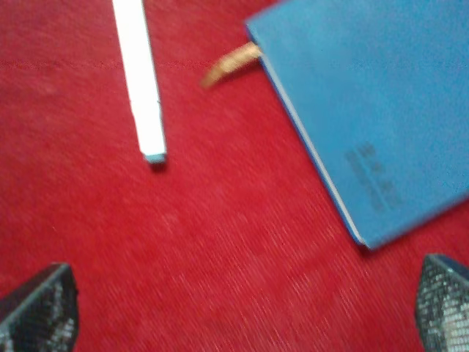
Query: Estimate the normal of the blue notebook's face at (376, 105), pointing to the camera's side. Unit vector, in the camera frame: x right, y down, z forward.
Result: x=0.00, y=-0.07, z=-1.00
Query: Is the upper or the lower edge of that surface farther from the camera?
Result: upper
